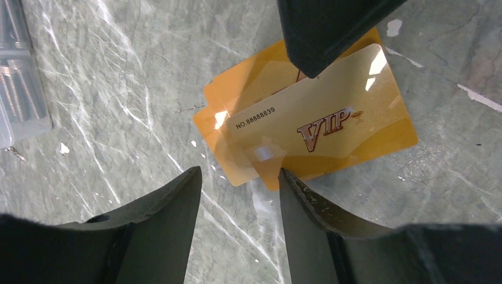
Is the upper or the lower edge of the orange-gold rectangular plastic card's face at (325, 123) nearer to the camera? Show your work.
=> Normal (right, down, forward): [-0.32, 0.33, -0.89]
Result: Upper
